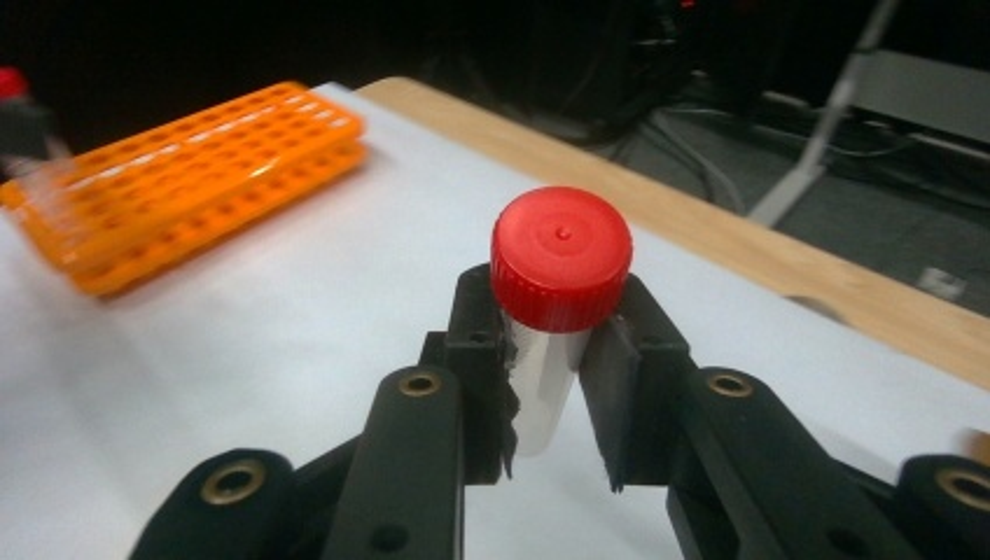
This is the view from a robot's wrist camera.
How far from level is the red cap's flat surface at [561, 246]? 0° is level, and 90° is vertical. 13 degrees.
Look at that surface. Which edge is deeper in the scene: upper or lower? The upper edge.
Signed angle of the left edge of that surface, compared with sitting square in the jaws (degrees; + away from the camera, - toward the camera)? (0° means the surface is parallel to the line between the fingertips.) 0
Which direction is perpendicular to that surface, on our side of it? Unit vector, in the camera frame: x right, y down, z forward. (0.00, -0.53, -0.85)
